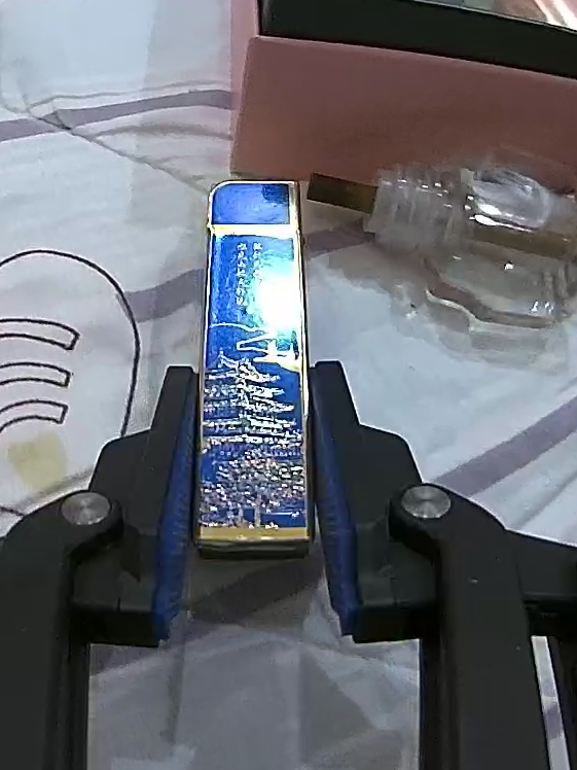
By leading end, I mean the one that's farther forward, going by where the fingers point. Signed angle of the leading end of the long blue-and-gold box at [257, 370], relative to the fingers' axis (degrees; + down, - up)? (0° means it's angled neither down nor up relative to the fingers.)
-32
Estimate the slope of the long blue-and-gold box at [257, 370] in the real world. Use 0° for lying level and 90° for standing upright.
4°
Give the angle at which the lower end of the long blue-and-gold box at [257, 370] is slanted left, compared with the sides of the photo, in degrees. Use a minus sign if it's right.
2
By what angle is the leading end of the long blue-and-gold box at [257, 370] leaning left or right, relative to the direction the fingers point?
3° right
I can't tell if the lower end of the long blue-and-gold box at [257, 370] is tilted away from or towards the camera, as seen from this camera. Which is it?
Towards the camera
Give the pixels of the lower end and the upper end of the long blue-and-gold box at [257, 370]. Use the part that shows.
[251, 557] and [262, 181]
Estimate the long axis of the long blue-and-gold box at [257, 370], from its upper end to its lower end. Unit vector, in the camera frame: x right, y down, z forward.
(0.00, 0.88, -0.47)
